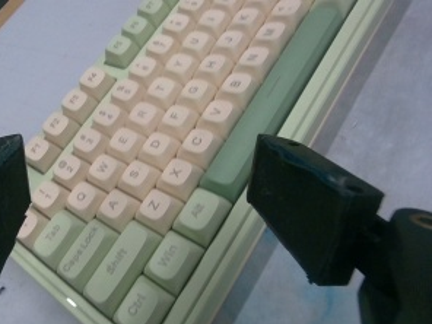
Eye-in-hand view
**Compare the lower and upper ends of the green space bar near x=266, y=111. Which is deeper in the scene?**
upper

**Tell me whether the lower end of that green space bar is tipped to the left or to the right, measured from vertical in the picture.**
left

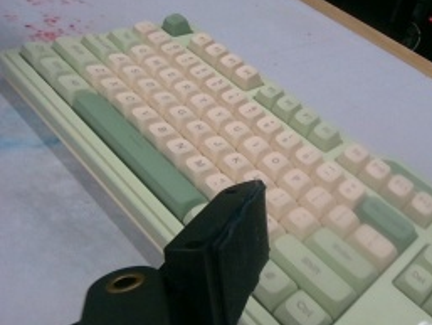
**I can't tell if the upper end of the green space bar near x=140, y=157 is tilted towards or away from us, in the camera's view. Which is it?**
away

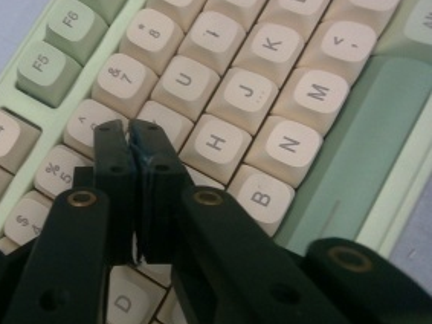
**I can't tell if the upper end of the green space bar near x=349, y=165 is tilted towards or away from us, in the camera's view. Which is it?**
away

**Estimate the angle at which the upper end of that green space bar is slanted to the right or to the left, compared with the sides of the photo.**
31° right

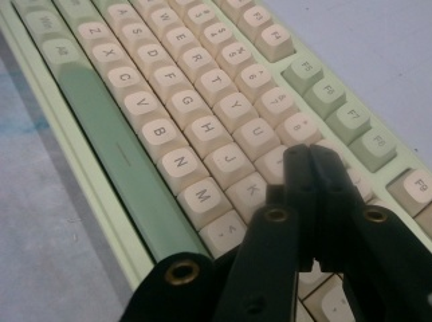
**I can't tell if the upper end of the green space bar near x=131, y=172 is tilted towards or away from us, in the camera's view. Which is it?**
away

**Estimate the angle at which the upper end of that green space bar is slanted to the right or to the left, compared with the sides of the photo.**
30° left

